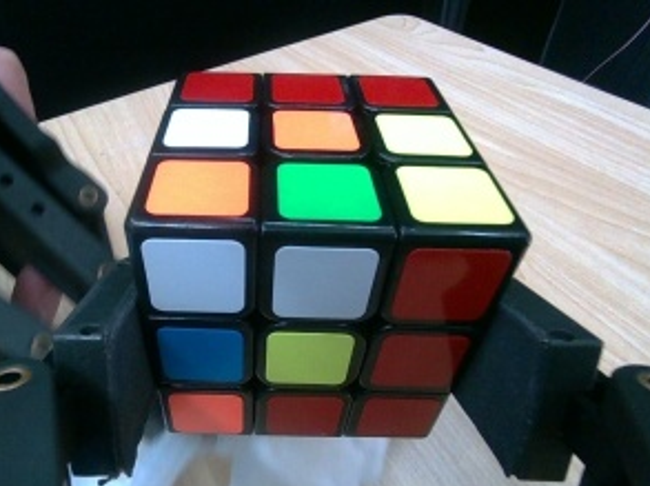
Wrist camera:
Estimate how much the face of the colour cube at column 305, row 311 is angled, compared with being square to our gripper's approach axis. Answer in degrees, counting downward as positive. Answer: 23
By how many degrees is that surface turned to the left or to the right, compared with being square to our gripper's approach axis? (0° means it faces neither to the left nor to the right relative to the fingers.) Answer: 0 degrees
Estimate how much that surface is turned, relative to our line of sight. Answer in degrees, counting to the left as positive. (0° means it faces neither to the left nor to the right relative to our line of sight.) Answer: -7
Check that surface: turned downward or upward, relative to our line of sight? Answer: down
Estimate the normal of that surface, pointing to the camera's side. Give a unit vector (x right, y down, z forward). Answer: [0.12, 0.62, -0.77]
